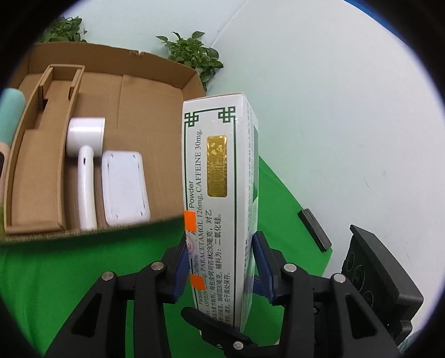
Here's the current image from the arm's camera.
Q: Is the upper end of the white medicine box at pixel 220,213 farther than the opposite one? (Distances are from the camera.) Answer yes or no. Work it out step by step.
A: Ends: upper 217,93; lower 224,332
Axis, lower to upper (right, down, forward): [-0.02, -1.00, -0.08]
Result: no
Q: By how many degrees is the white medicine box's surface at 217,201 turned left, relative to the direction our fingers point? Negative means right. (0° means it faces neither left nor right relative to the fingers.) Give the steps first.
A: Normal (right, down, forward): [-0.26, 0.08, -0.96]
Fingers: [0.00, -0.21, 0.98]
Result: 15
